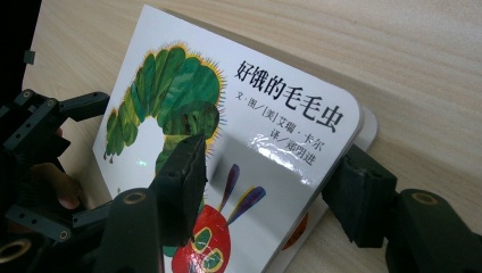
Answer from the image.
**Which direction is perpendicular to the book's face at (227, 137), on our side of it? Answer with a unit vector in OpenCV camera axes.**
x=-0.56, y=-0.11, z=-0.82

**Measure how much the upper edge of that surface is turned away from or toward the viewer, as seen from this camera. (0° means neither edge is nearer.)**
away by 8°

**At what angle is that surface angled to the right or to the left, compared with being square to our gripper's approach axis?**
left by 37°

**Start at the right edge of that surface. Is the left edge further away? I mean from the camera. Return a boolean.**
true

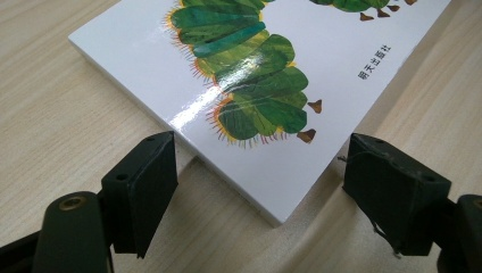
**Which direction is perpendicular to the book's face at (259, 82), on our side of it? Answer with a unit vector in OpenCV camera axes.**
x=0.03, y=-0.37, z=-0.93

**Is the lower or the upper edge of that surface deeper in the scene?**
upper

